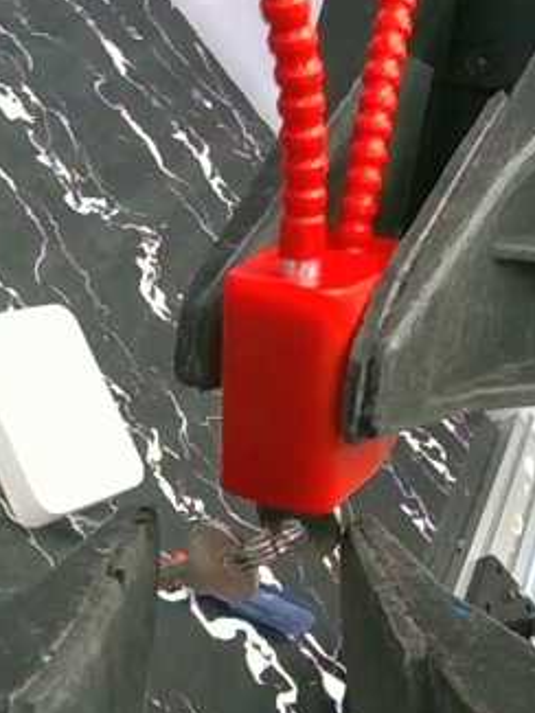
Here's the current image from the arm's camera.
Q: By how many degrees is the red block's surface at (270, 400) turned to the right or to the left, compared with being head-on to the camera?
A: Left by 28 degrees
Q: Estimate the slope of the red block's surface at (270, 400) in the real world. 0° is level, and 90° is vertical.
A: 85 degrees
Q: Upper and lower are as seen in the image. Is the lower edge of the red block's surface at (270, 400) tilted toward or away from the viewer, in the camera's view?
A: Away
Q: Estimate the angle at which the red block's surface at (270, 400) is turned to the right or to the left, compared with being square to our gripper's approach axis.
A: Left by 30 degrees
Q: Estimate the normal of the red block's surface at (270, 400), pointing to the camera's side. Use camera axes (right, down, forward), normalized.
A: (-0.45, 0.27, -0.85)
